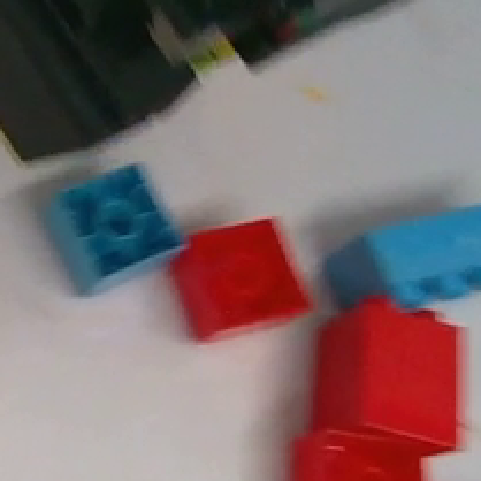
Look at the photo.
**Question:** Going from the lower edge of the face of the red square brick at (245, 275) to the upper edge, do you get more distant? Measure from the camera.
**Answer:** yes

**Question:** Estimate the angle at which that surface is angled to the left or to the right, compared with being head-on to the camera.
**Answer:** to the right by 24°

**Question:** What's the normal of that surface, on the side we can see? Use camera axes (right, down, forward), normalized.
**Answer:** [0.38, -0.28, -0.88]

